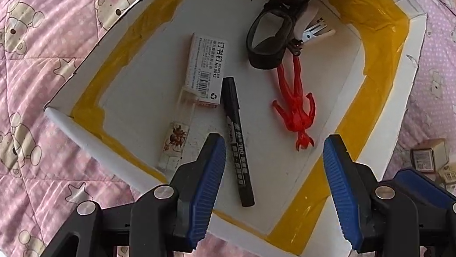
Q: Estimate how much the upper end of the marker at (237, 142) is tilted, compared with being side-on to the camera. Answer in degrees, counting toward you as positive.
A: 4
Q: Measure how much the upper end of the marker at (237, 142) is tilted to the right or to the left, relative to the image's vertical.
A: 10 deg left.
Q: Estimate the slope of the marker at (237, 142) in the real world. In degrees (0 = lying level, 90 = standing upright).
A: 1 deg.
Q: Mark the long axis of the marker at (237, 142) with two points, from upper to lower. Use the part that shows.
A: (226, 77) and (249, 206)
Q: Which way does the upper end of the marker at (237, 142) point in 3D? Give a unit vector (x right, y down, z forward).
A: [-0.15, -0.99, -0.02]
